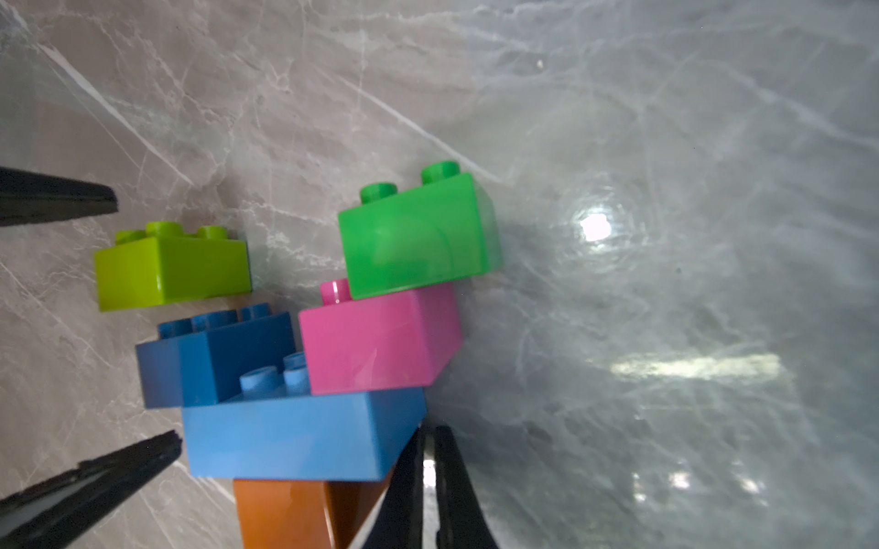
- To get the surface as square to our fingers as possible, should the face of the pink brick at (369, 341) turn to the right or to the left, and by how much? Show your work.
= Normal (right, down, forward): [-0.27, 0.06, -0.96]
Fingers: [-0.02, -0.46, 0.89]
Result: Turn it right by 19 deg
